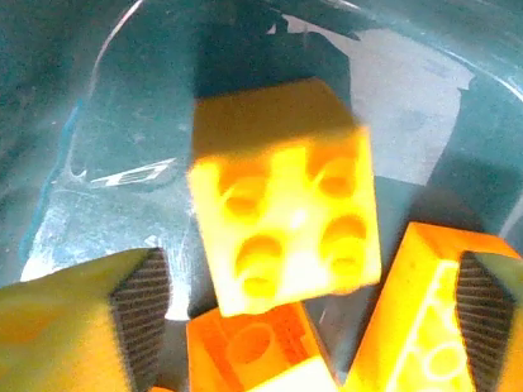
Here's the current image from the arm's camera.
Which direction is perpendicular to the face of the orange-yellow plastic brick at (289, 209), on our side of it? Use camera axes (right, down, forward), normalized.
[0.12, 0.42, -0.90]

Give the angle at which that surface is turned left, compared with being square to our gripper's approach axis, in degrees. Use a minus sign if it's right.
-13

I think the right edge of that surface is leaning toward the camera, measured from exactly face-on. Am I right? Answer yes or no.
no

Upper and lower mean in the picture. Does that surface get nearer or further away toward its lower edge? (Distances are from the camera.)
further away

